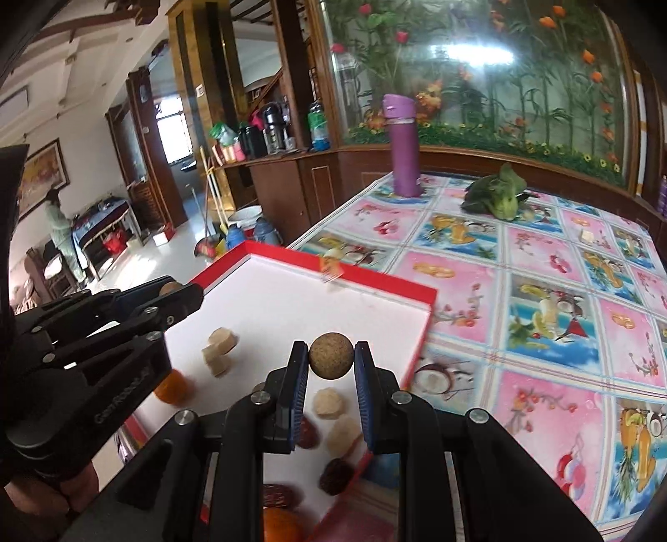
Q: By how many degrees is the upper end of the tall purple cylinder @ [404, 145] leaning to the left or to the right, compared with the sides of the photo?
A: 5 deg left
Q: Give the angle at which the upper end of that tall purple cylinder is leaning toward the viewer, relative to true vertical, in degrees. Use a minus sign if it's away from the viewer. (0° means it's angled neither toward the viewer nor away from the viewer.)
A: 1
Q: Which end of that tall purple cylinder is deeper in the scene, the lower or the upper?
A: lower
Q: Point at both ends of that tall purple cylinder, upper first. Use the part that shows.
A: [398, 93] and [407, 197]
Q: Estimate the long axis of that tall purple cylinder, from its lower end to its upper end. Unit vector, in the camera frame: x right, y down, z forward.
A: [-0.16, -0.81, -0.57]
